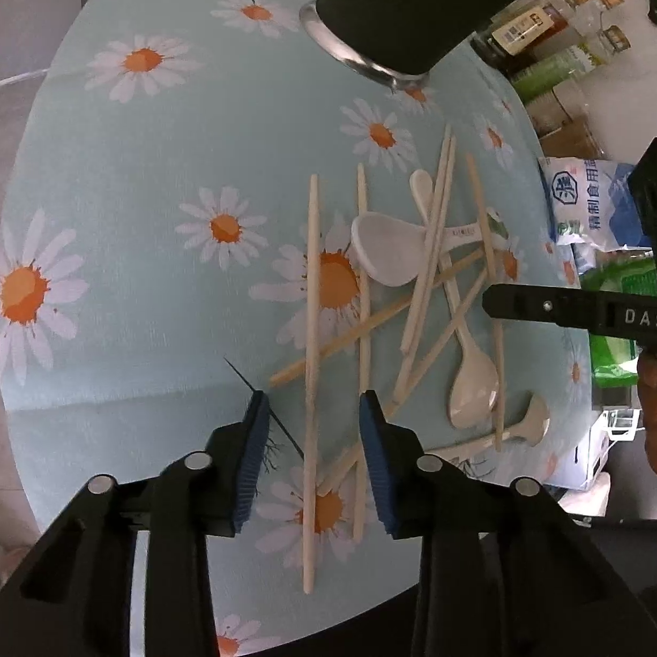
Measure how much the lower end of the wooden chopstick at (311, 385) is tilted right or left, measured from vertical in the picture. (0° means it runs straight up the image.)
1 degree left
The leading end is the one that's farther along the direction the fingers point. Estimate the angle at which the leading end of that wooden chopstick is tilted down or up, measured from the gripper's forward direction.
66 degrees up
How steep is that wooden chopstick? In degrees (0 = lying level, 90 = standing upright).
0 degrees
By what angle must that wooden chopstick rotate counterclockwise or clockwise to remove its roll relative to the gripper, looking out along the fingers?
turn it 1 degree counterclockwise
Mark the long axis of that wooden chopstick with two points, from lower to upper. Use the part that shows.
(308, 594) and (315, 174)
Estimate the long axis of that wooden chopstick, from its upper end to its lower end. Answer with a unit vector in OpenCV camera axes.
(-0.01, 0.99, -0.13)
